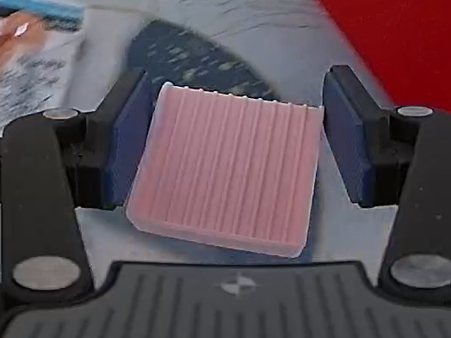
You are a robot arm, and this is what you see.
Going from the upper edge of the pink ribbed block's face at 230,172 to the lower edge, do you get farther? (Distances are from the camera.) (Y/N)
N
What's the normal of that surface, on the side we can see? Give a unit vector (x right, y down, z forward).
[0.00, -0.40, -0.92]
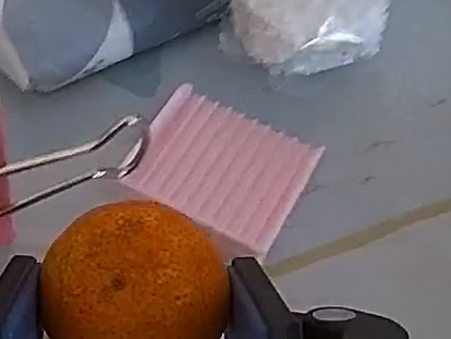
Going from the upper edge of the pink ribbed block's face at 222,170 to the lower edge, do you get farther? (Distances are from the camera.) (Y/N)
N
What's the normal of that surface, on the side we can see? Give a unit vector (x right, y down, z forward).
[0.22, -0.66, -0.72]
